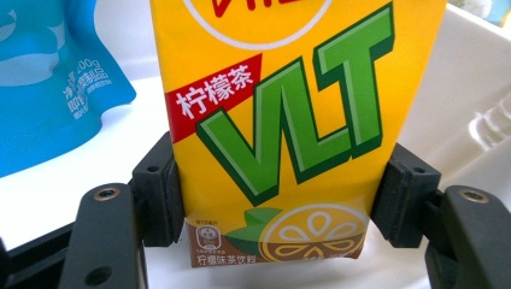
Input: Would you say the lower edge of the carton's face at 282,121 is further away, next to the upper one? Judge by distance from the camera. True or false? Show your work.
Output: Normal (right, down, forward): x=0.01, y=0.48, z=-0.87
Result: True
